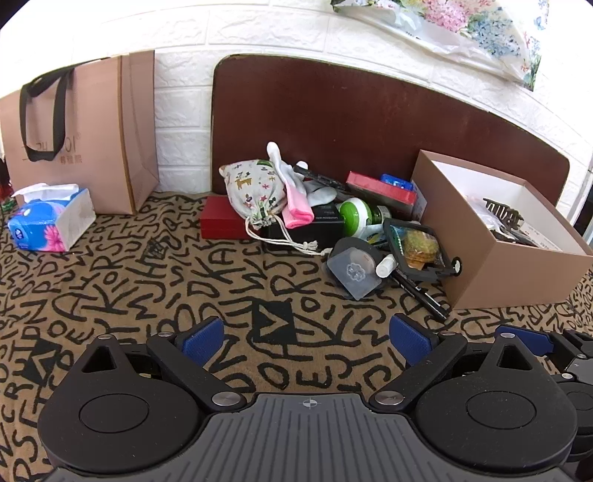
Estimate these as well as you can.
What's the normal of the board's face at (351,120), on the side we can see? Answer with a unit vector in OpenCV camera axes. (0.02, 0.56, -0.83)
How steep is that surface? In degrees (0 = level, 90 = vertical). 87 degrees.
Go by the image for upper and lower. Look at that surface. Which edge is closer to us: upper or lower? The upper edge.
